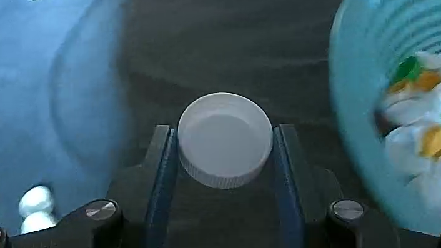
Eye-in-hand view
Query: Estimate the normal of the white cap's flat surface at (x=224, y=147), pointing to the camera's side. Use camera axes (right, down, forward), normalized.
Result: x=-0.02, y=-0.41, z=-0.91
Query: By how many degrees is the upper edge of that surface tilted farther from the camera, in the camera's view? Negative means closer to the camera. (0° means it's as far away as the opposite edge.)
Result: 21
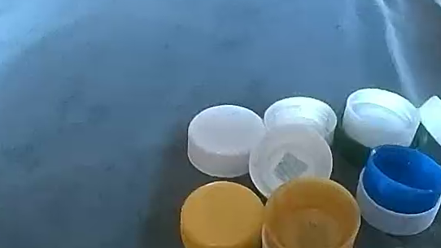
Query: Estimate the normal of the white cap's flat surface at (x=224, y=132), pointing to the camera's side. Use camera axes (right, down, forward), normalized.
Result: x=0.00, y=-0.76, z=-0.65
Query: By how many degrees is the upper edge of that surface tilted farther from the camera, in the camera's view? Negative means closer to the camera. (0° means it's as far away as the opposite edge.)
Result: 49
